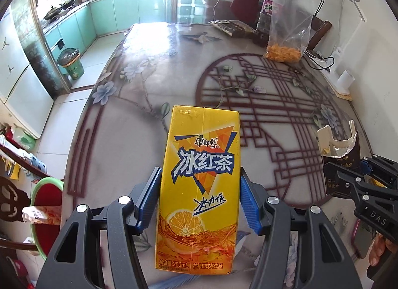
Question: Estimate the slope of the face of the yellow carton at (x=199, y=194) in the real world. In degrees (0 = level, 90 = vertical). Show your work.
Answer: Normal (right, down, forward): (0.04, -0.31, -0.95)
Up: (0.09, -0.42, -0.90)
Result: 8 degrees

